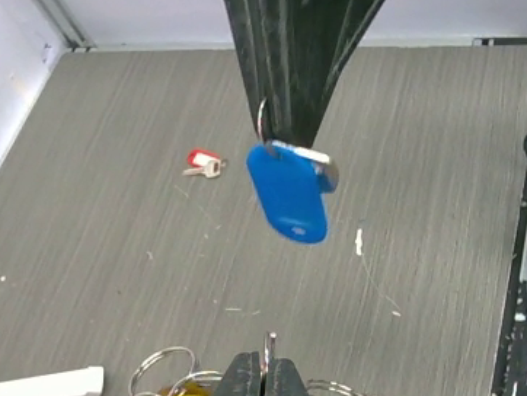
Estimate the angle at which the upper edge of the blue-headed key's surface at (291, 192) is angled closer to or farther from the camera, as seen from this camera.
39° closer
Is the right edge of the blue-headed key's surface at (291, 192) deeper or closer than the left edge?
closer
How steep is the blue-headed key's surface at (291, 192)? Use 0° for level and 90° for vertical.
72°
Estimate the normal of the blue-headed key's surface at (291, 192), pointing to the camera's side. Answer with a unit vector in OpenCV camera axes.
(-0.30, 0.62, -0.73)
